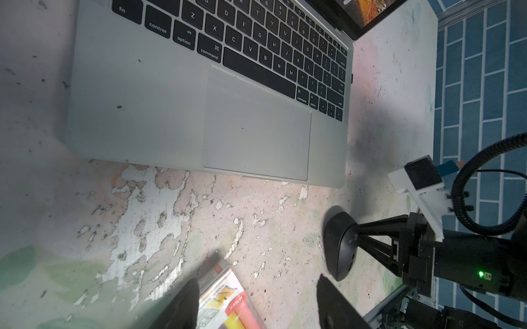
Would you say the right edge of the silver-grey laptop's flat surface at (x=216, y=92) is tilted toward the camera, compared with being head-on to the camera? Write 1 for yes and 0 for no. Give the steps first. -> Normal (right, down, forward): x=0.60, y=-0.01, z=-0.80
Result: 0
